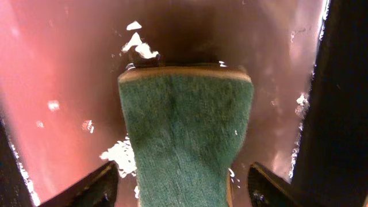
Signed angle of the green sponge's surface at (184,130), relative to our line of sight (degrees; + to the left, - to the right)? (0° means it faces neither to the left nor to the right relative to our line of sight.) 0
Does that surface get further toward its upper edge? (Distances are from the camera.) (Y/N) N
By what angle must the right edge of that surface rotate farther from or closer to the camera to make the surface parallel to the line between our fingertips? 0°.
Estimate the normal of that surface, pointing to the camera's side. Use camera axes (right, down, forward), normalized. [0.00, 0.26, -0.96]
